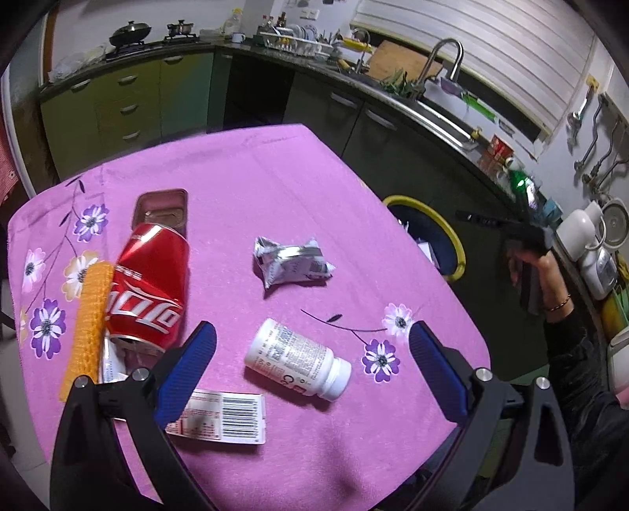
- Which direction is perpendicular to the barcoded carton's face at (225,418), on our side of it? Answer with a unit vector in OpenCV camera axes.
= [0.27, -0.58, -0.76]
